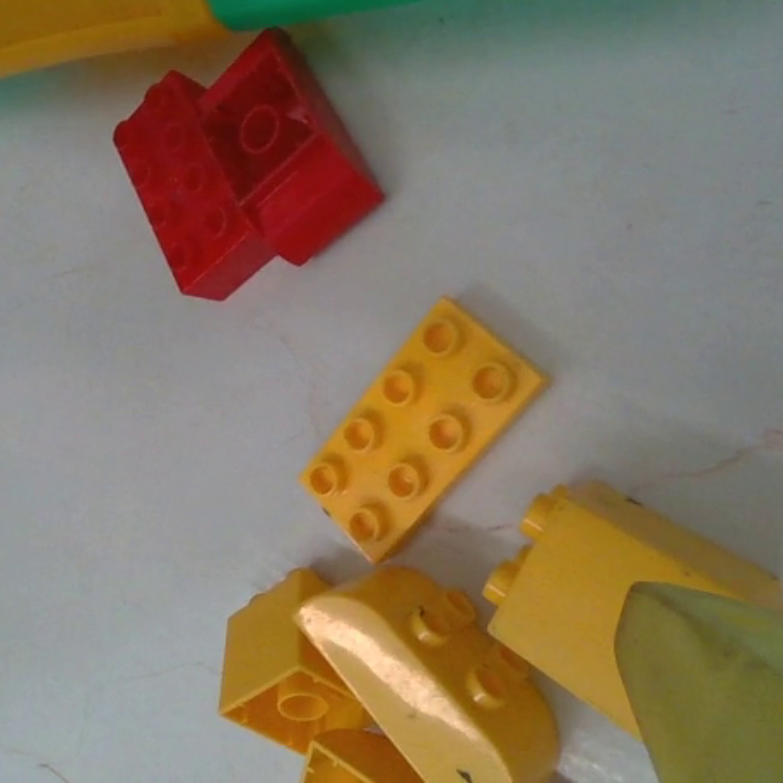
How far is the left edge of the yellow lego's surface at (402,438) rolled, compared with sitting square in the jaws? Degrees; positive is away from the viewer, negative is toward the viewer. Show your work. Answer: Normal (right, down, forward): x=-0.43, y=-0.01, z=-0.90
Line between the fingertips: x=0.99, y=0.00, z=0.16
Result: 35
